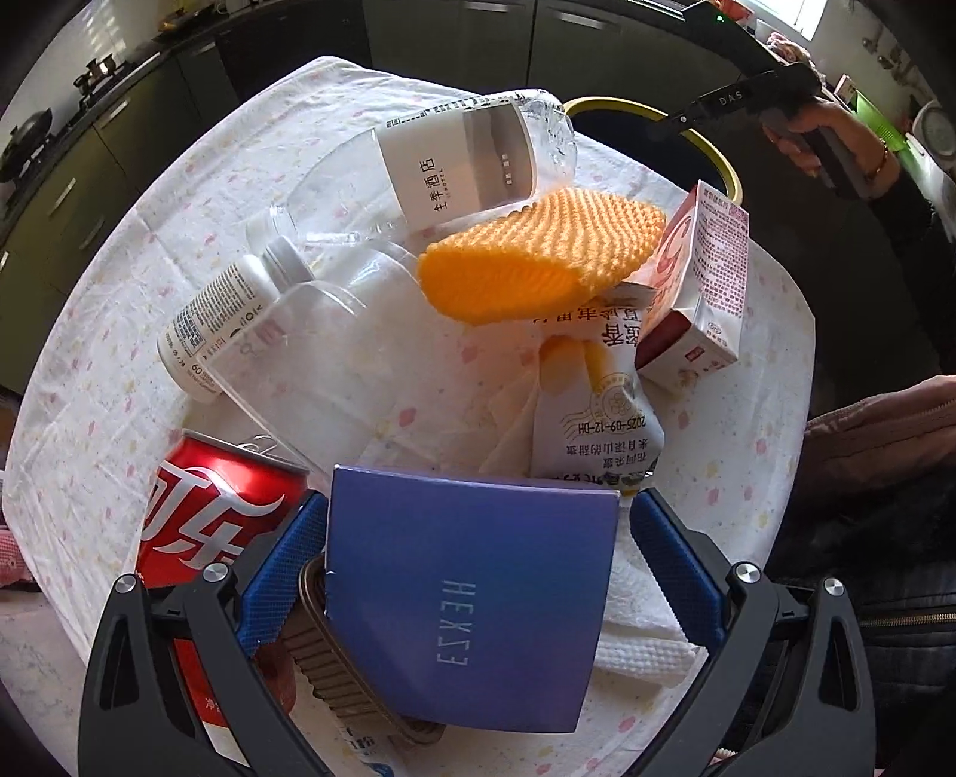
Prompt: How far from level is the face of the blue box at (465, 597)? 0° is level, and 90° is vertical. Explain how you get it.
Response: Normal (right, down, forward): [-0.04, -0.25, -0.97]
Up: [0.03, -0.32, -0.95]
Result: 6 degrees

